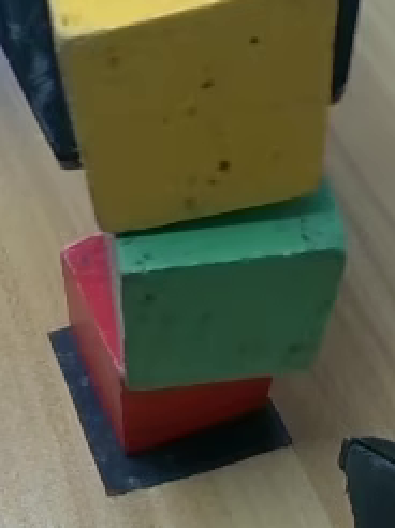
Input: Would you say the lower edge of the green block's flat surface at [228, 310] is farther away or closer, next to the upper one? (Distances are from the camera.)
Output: Farther away
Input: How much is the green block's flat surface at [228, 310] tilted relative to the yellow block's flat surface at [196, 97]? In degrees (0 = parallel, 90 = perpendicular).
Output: 5°
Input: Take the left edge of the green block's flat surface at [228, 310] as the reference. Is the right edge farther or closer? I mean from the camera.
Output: Farther
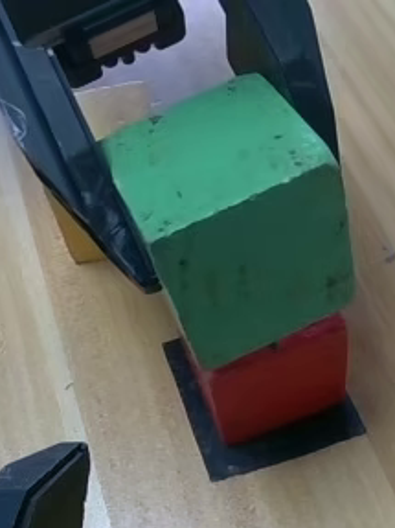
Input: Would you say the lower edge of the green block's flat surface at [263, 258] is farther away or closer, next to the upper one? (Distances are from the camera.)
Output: Farther away
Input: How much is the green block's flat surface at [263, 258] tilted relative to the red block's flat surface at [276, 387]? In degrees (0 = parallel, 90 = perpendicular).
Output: 12°
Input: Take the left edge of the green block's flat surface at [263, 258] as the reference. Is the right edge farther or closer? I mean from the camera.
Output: Farther
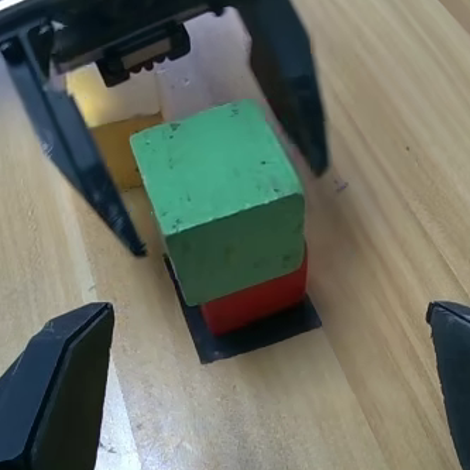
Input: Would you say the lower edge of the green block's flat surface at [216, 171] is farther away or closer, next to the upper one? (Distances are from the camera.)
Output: Closer
